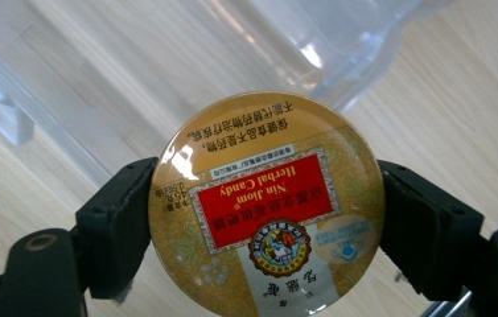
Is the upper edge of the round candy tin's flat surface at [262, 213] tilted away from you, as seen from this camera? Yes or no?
No
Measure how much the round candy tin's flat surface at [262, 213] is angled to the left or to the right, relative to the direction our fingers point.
Right by 1°
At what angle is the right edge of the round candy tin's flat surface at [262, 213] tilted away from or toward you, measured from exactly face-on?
Away by 6°
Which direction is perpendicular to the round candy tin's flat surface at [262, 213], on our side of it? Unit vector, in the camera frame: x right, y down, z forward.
[0.06, 0.08, -1.00]
